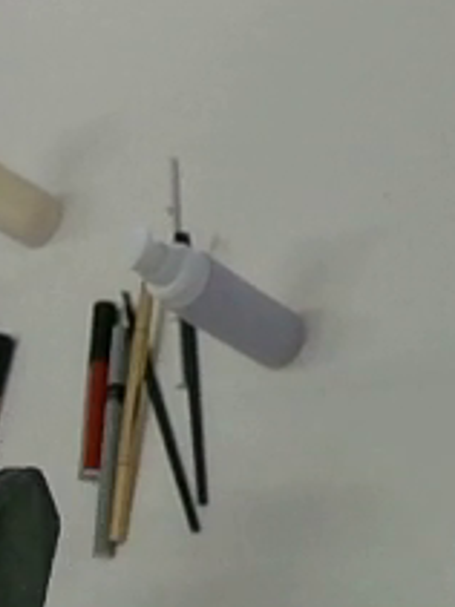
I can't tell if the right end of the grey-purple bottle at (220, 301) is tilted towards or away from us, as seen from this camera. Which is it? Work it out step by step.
Ends: right (300, 352); left (138, 250)
Axis, left to right (right, down, forward): [0.67, 0.42, 0.61]
Result: Away.

